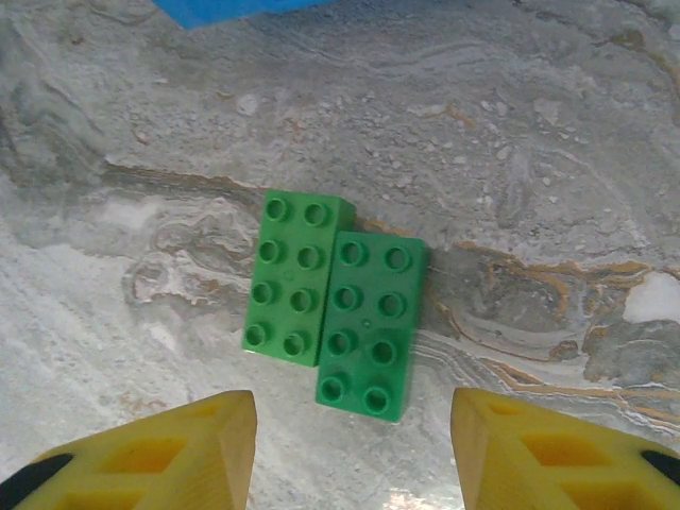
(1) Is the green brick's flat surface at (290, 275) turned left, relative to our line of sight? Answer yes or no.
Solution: Yes
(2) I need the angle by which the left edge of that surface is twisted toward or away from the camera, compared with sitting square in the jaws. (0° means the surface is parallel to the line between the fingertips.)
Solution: Away by 17°
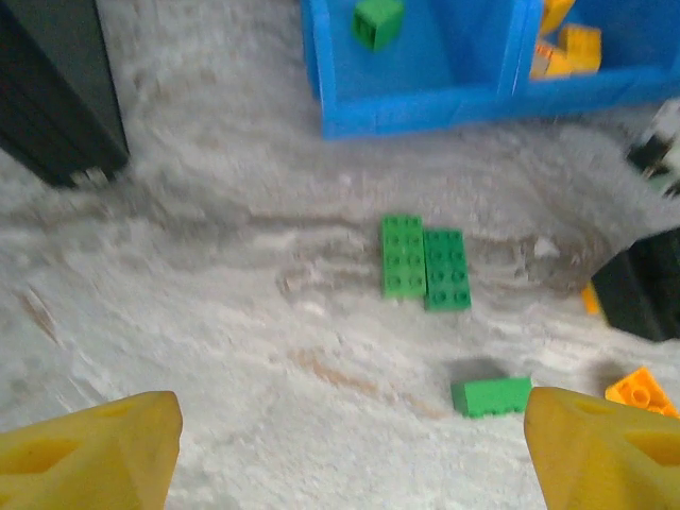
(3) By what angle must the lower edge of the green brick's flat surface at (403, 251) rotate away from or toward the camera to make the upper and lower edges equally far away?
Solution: Turn it away from the camera by 18°
